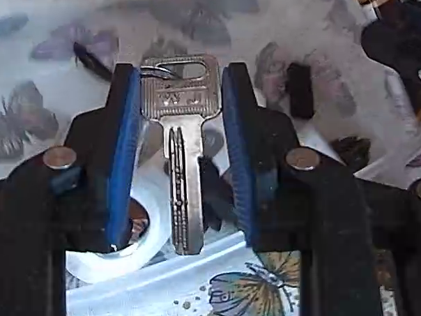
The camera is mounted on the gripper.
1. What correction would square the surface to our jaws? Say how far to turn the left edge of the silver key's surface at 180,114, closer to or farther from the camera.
turn it 1° farther from the camera
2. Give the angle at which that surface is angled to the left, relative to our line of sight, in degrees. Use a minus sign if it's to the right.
-1
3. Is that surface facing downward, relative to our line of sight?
no
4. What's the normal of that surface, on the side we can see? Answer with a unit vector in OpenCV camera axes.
(0.09, -0.10, -0.99)
